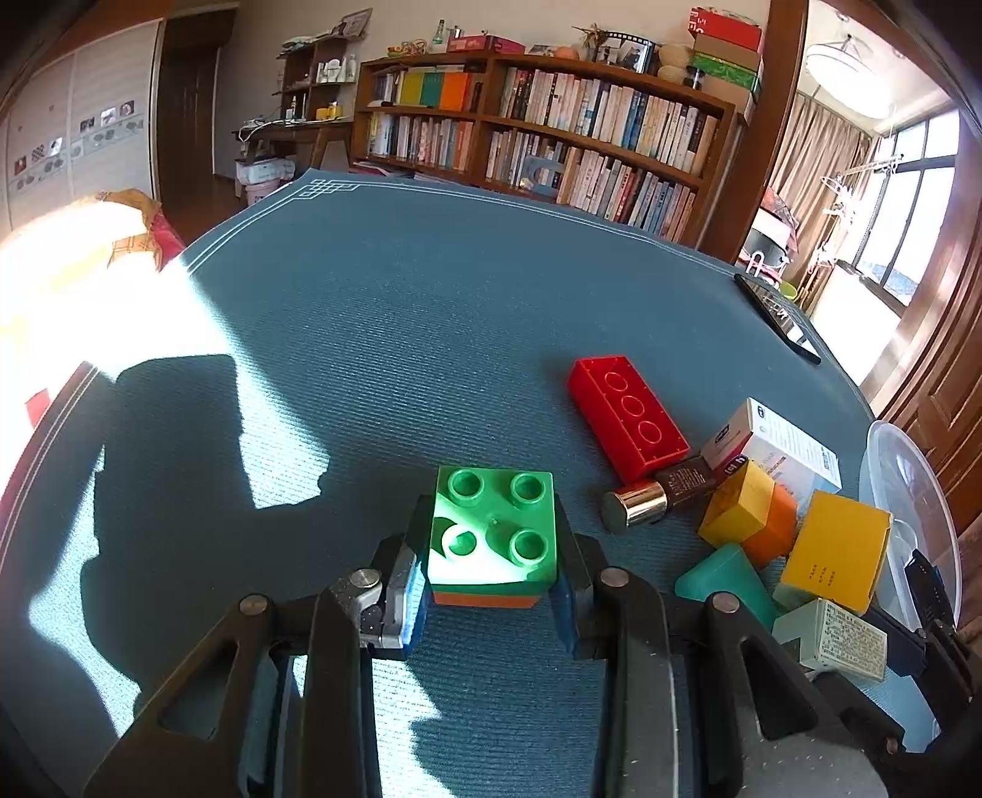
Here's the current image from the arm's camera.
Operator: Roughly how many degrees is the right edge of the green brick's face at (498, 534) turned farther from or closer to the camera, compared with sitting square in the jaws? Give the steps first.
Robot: Normal (right, down, forward): (-0.03, -0.57, -0.82)
Line between the fingertips: (1.00, 0.01, 0.03)
Result: Closer to the camera by 3°
